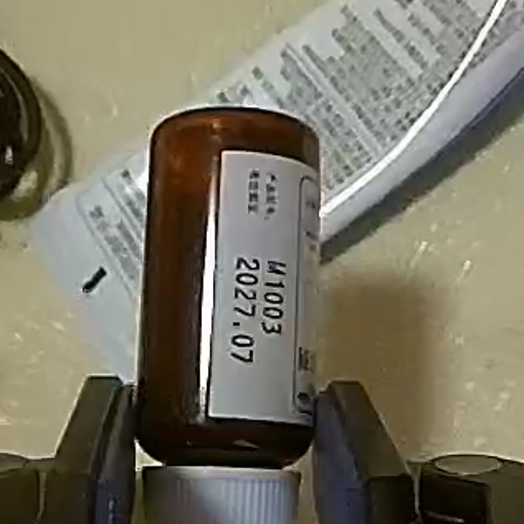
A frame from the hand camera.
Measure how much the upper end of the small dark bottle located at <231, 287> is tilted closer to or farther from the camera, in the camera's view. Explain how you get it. Ends: upper <242, 108>; lower <221, 466>
Axis, lower to upper (right, down, forward): [0.05, -0.96, 0.26]
Result: Farther by 14 deg.
